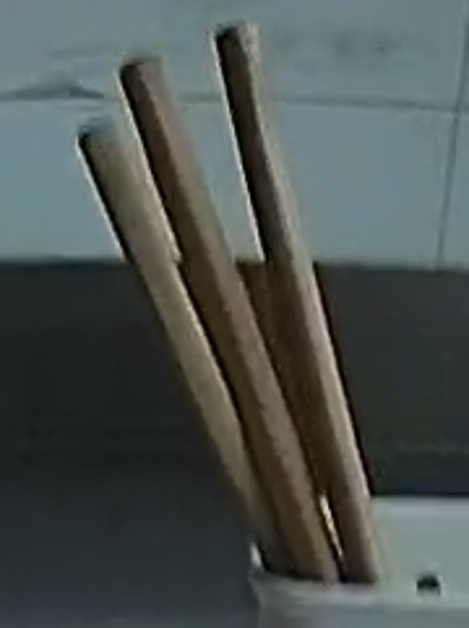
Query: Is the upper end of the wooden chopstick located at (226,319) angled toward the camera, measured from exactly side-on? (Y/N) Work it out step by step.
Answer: Ends: upper (137,57); lower (323,582)
Axis, lower to upper (right, down, forward): (-0.34, -0.92, -0.20)
Result: Y
